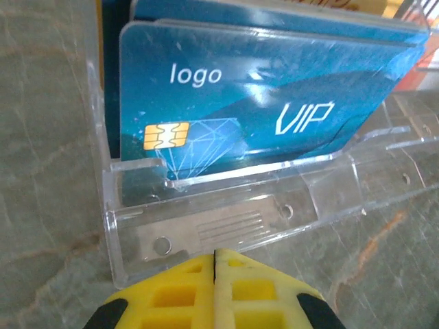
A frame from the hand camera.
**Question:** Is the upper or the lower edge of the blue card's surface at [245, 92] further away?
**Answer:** the lower edge

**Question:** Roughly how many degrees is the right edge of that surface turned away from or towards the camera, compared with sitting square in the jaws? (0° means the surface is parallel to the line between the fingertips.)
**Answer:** 22 degrees away from the camera

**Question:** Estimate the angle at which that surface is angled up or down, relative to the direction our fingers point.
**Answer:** 28 degrees down

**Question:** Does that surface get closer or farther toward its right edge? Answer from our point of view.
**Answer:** farther

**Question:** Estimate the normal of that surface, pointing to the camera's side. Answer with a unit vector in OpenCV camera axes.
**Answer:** (0.38, 0.74, -0.56)

